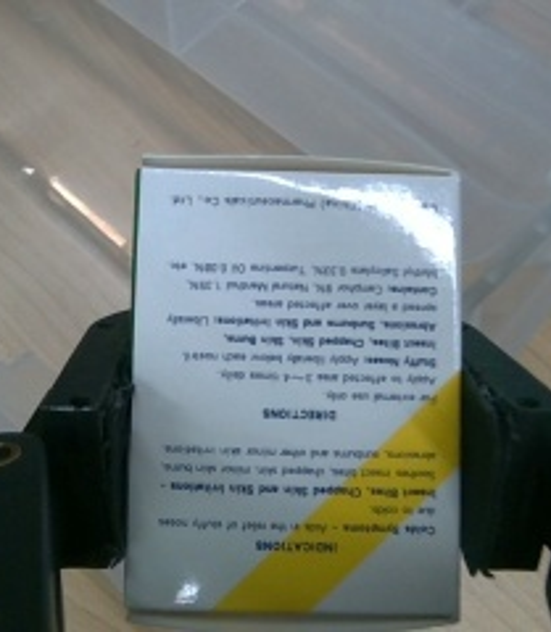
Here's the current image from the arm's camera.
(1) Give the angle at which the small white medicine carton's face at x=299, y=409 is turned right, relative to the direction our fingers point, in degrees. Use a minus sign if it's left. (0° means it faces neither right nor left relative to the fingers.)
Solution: -1
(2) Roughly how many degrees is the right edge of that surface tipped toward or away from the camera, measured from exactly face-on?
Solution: 6° away from the camera
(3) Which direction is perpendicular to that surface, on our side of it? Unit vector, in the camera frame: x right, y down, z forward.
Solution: (0.07, -0.10, -0.99)
